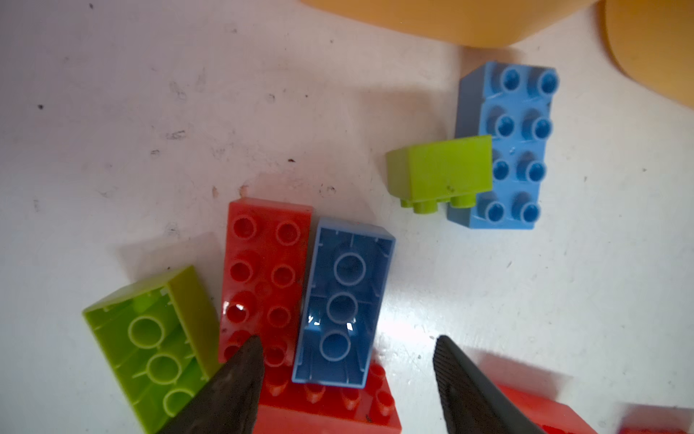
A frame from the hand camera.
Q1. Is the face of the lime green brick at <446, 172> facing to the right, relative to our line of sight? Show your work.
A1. Normal (right, down, forward): [0.09, 0.16, -0.98]
Result: Yes.

